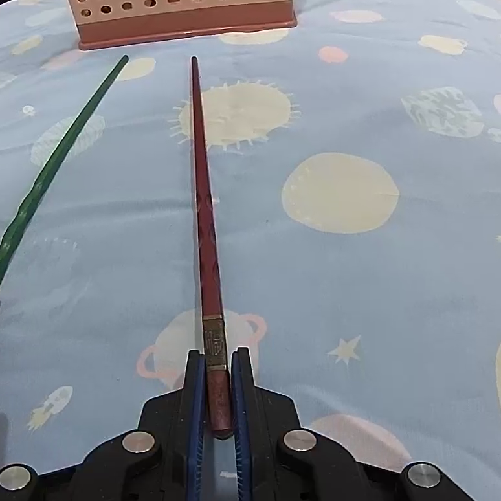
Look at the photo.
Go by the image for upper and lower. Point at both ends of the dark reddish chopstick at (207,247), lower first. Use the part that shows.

(223,438) and (193,56)

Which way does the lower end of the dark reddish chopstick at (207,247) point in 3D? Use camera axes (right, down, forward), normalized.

x=0.13, y=0.77, z=-0.62

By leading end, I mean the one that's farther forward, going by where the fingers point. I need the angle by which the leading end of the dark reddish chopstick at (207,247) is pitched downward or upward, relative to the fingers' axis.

Up by 38 deg

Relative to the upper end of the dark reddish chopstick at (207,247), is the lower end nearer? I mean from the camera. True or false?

True

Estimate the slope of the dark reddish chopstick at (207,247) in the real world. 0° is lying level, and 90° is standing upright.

1 deg

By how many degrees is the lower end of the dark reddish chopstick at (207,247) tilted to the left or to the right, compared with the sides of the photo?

Right by 5 deg

